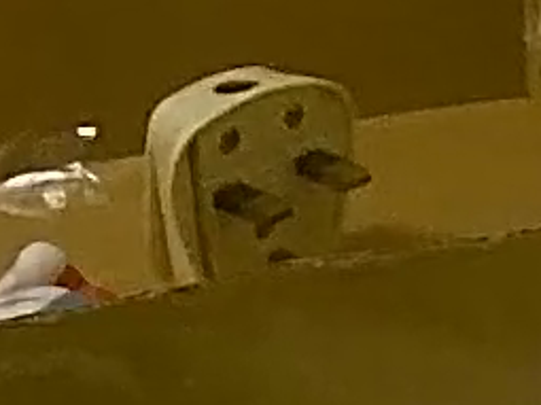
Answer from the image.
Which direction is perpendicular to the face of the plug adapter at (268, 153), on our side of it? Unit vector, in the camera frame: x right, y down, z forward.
x=0.57, y=0.20, z=-0.80

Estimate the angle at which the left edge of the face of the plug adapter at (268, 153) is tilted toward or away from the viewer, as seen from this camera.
35° toward the viewer

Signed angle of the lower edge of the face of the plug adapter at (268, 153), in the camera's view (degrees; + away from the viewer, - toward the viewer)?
12

